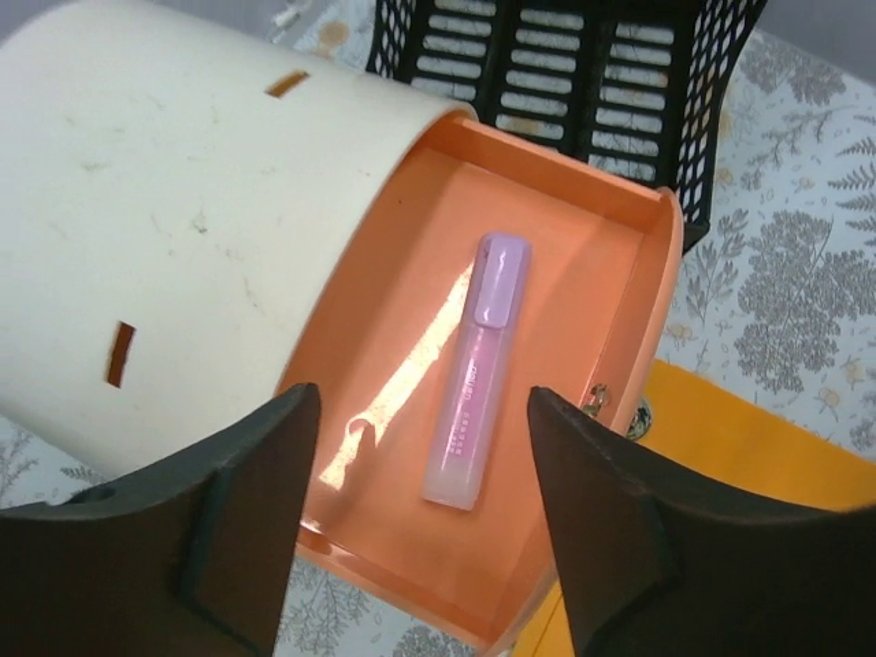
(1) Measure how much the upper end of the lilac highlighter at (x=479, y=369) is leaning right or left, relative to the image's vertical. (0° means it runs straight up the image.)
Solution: 14° right
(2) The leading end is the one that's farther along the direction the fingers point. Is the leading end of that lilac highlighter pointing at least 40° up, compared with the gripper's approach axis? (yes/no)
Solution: no
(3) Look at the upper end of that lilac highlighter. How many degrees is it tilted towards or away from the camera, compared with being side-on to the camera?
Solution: 11° away from the camera
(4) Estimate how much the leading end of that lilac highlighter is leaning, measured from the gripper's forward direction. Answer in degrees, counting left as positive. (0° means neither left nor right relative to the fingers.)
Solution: -16
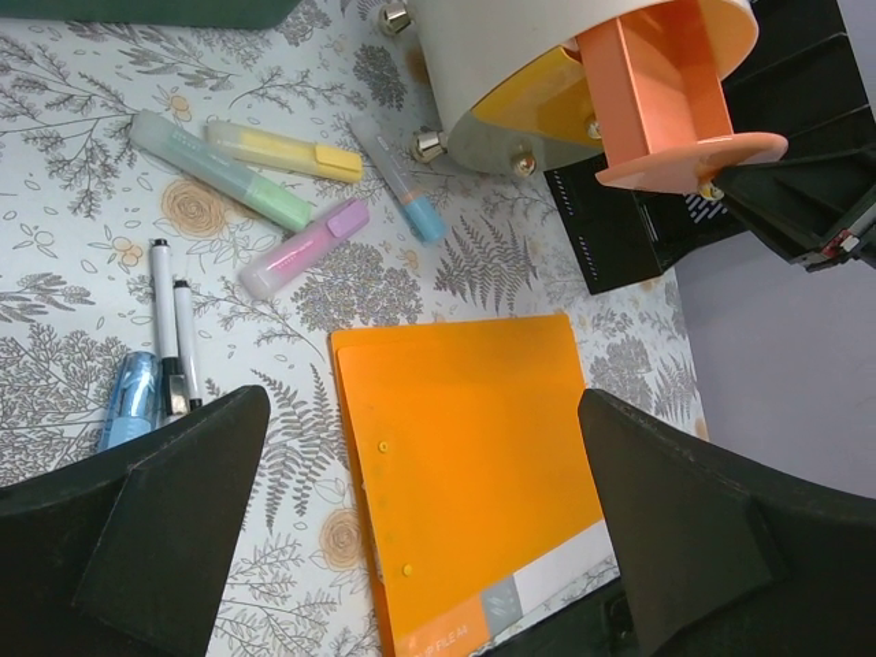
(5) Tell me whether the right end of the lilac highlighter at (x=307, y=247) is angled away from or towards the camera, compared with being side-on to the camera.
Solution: away from the camera
